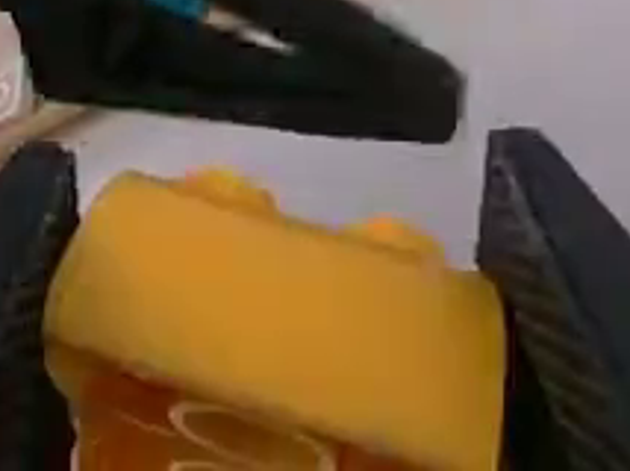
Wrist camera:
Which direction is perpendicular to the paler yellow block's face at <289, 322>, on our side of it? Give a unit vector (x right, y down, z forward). x=0.10, y=-0.42, z=-0.90
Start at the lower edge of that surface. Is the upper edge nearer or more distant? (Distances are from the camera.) more distant
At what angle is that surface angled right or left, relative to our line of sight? right by 5 deg
